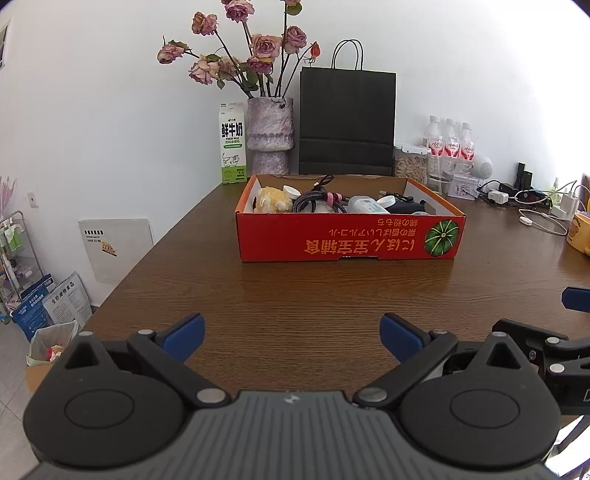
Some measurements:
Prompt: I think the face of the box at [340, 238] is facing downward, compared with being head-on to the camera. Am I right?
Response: yes

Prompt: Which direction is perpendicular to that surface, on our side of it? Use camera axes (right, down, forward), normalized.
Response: x=0.03, y=0.49, z=-0.87

